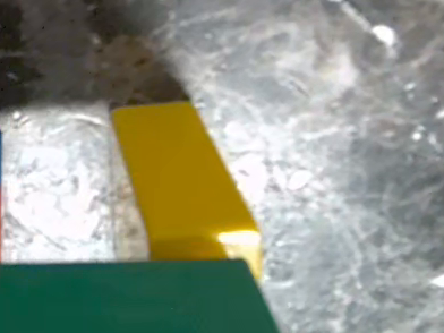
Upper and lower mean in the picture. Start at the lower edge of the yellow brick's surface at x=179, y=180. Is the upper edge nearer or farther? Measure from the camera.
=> Farther
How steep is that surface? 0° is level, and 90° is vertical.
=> 86 degrees
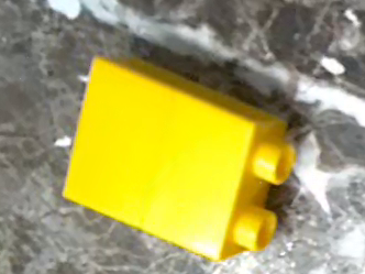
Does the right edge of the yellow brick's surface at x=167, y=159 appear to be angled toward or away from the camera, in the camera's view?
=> Toward
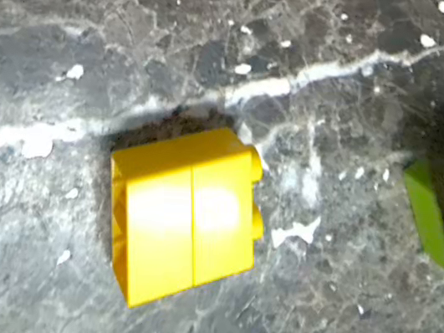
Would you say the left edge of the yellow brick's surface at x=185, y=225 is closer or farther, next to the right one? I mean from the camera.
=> Closer
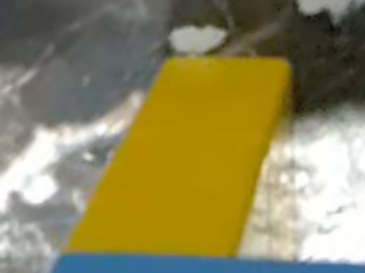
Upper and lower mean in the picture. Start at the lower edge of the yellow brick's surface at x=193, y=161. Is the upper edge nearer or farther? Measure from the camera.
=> Farther
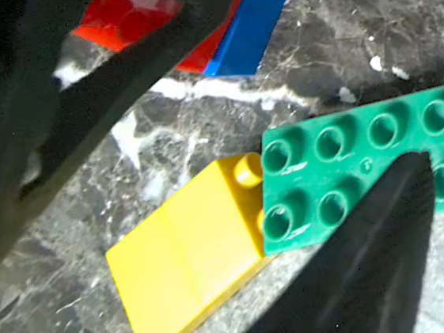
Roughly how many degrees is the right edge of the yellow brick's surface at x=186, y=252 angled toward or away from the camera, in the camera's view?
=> Toward by 37 degrees
